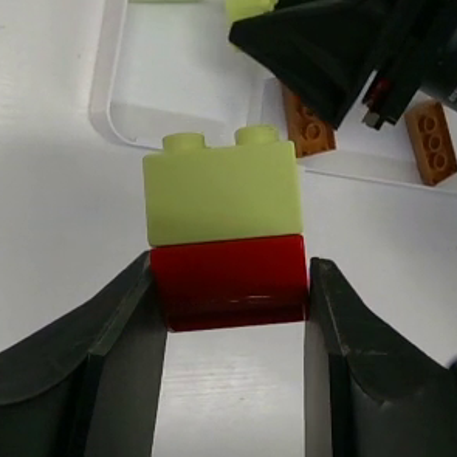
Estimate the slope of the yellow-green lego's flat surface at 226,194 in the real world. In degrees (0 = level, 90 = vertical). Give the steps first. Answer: Normal (right, down, forward): (-0.10, 0.02, -0.99)
Up: (0.43, 0.16, -0.89)
Result: 33 degrees.
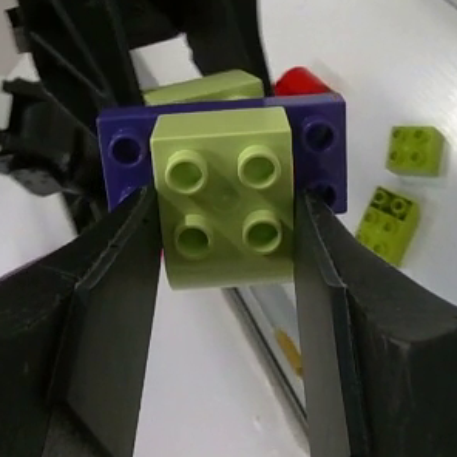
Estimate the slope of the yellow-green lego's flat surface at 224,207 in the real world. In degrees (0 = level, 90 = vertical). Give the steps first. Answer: Normal (right, down, forward): (0.01, 0.47, -0.88)
Up: (-0.63, -0.21, -0.75)
Result: 56 degrees.
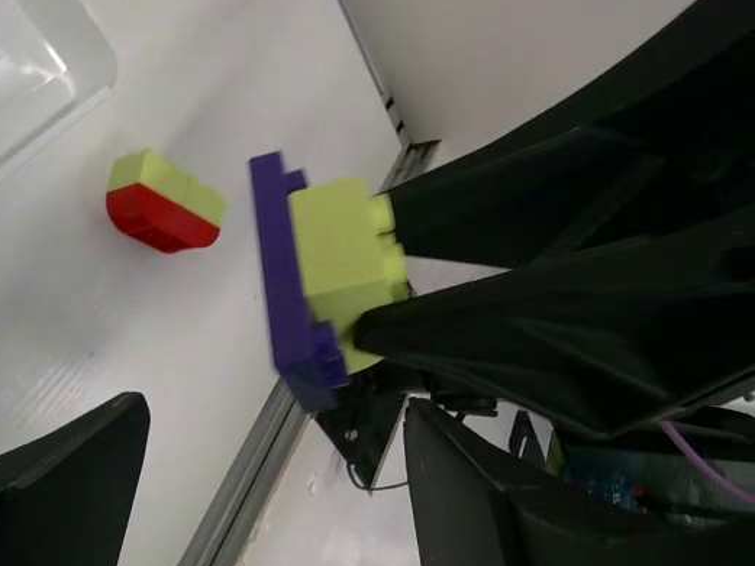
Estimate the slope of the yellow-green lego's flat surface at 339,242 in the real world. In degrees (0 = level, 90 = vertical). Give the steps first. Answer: Normal (right, down, forward): (-0.04, -0.48, -0.88)
Up: (0.86, -0.07, -0.51)
Result: 63 degrees.
